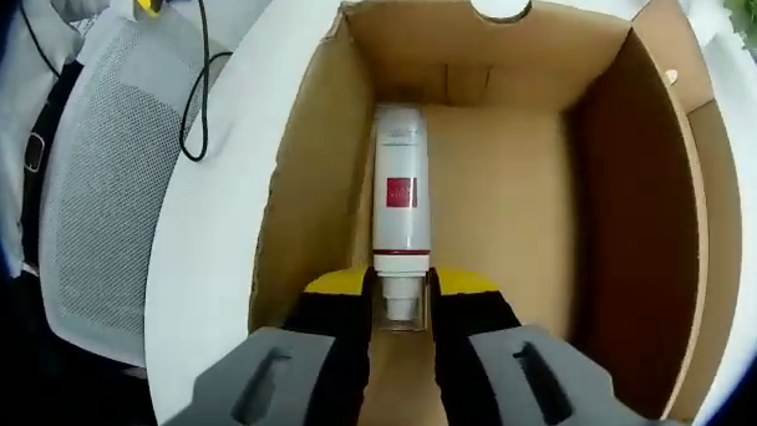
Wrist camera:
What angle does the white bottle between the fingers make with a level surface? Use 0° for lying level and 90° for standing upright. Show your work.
Ends: upper x=402, y=105; lower x=402, y=320
Axis, lower to upper (right, down, forward): x=0.03, y=-0.97, z=0.23
Up: x=-0.23, y=-0.19, z=-0.95
Result: 2 degrees
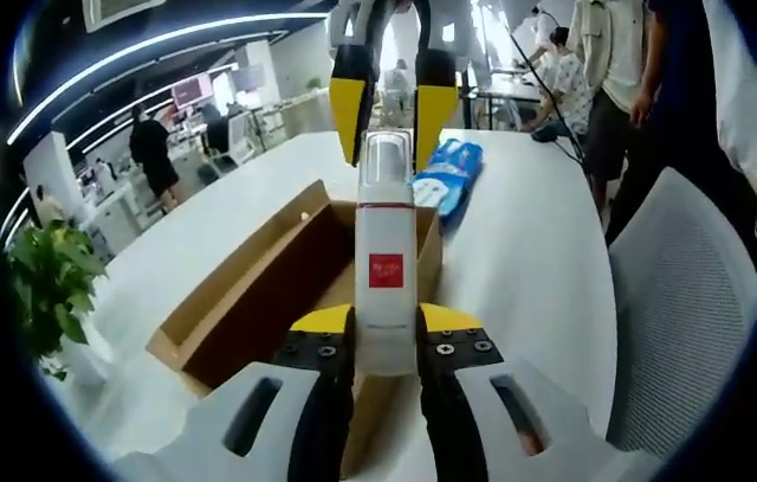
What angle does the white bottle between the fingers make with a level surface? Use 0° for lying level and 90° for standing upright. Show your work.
Ends: upper x=384, y=130; lower x=385, y=375
Axis, lower to upper (right, down, forward): x=0.00, y=-0.99, z=0.17
Up: x=-0.19, y=-0.75, z=-0.63
Result: 39 degrees
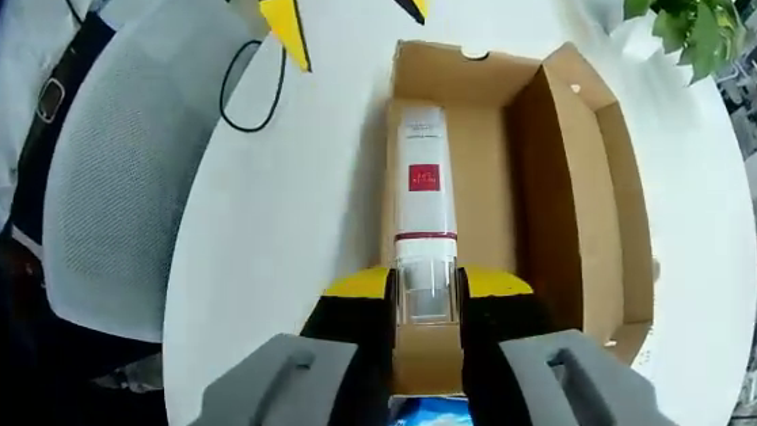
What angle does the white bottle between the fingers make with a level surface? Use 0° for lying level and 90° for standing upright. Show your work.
Ends: upper x=421, y=106; lower x=429, y=322
Axis, lower to upper (right, down, forward): x=0.05, y=-0.93, z=0.37
Up: x=-0.02, y=-0.22, z=-0.97
Result: 9 degrees
